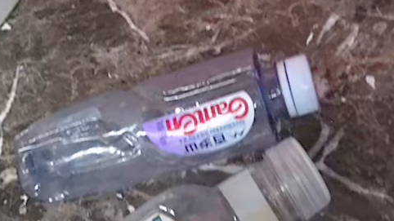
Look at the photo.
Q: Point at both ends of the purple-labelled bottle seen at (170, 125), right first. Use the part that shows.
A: (313, 79) and (18, 175)
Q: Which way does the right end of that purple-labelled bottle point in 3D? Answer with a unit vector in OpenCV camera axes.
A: [0.93, -0.29, -0.23]
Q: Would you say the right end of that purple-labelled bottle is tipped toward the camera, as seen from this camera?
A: yes
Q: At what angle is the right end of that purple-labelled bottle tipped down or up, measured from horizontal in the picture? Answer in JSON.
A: {"direction": "up", "degrees": 18}
